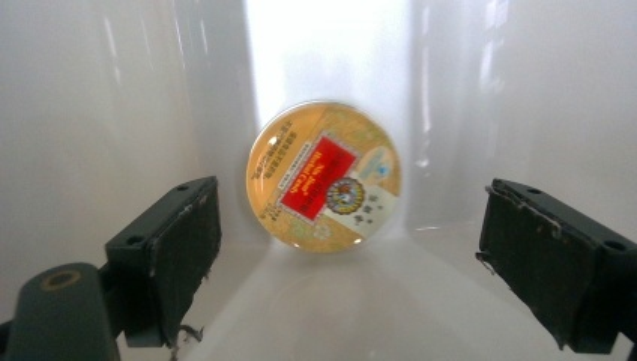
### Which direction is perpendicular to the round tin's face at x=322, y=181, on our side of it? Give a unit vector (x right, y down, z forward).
[0.03, 0.30, -0.95]

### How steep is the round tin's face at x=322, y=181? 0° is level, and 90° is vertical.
2°

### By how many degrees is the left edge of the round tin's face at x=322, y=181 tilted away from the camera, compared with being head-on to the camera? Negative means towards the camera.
-2

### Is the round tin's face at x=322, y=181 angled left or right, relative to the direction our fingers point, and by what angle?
right by 1°

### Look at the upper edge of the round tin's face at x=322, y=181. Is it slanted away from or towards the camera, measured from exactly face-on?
towards

